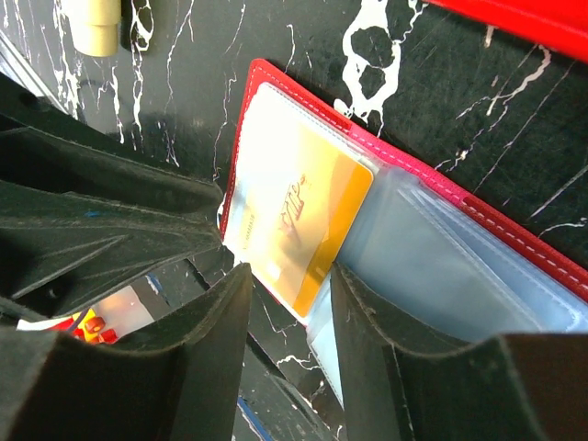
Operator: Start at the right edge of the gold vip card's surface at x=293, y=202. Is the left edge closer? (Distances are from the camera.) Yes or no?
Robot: no
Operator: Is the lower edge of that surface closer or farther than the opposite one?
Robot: farther
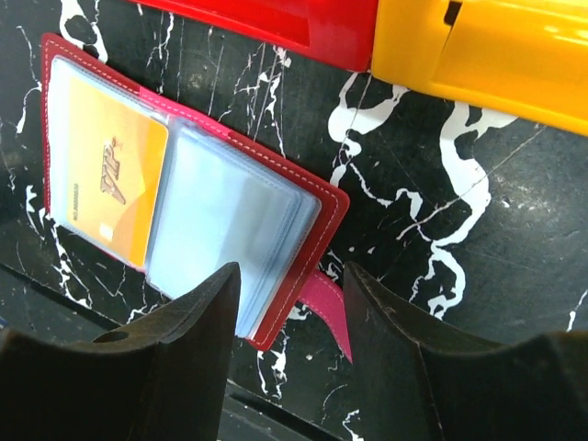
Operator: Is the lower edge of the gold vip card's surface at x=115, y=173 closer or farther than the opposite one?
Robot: farther
